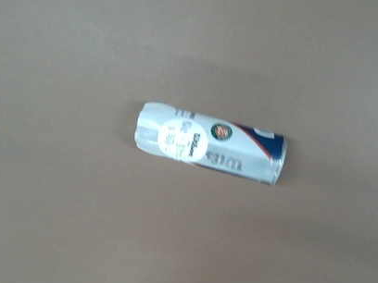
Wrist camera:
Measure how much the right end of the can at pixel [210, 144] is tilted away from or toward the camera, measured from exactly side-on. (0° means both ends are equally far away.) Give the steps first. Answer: Ends: right [283, 164]; left [137, 123]
Axis, left to right (right, down, forward): [0.95, 0.27, -0.15]
Result: toward by 6 degrees
